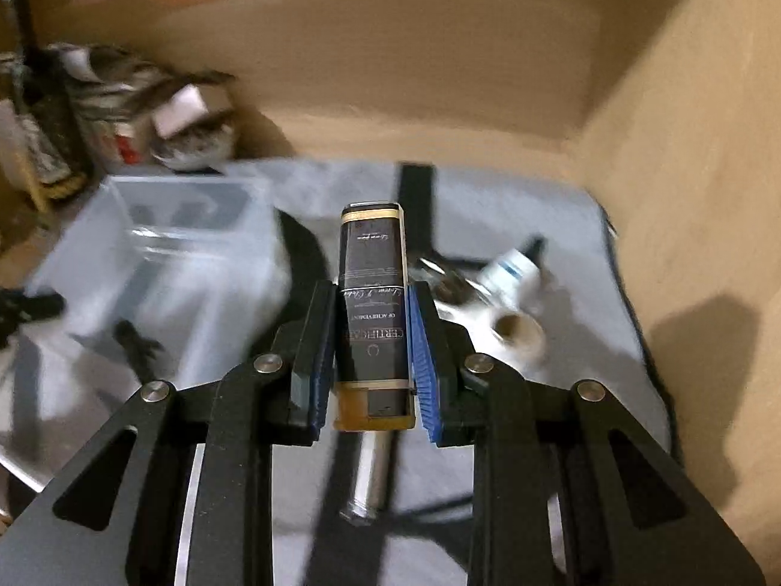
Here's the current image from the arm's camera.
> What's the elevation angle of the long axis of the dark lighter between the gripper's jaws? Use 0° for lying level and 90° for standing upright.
20 degrees
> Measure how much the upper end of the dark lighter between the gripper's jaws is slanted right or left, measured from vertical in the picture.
1 degree right
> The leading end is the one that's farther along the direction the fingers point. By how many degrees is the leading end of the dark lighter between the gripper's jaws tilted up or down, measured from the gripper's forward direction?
44 degrees up
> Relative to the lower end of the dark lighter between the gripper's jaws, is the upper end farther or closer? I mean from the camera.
Farther
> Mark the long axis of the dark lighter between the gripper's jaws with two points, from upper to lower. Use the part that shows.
(375,202) and (372,431)
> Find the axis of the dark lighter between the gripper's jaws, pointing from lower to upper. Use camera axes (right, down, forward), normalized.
(-0.01, -0.95, 0.30)
